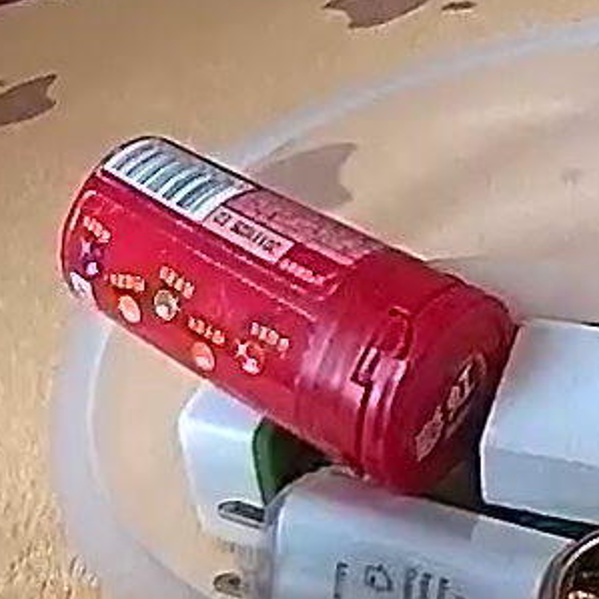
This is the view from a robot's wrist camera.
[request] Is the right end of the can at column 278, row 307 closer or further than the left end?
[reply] Closer
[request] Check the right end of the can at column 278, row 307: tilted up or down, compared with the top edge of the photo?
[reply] Down
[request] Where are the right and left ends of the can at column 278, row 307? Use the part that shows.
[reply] column 479, row 421 and column 81, row 187
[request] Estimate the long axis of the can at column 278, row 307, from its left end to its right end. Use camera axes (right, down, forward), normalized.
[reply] [0.69, 0.38, -0.61]
